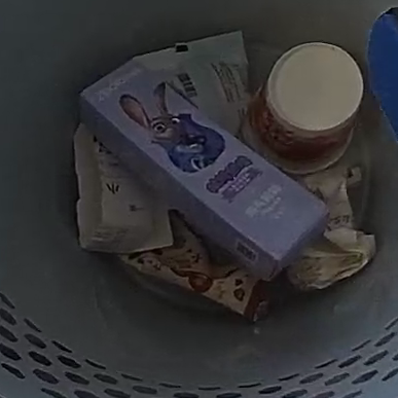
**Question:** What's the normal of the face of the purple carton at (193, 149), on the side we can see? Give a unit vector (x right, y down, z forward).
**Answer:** [0.05, -0.43, -0.90]

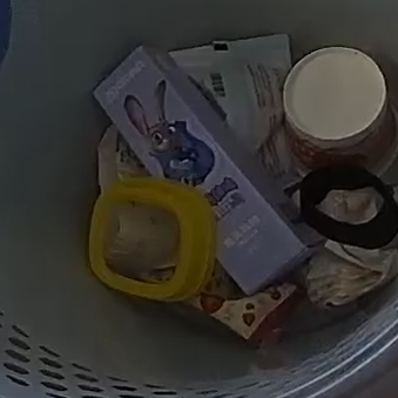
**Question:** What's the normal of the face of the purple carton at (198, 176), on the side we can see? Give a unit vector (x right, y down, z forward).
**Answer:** [-0.43, 0.05, -0.90]

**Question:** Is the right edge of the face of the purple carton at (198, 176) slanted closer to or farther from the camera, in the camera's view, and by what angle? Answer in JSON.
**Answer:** {"direction": "closer", "degrees": 26}

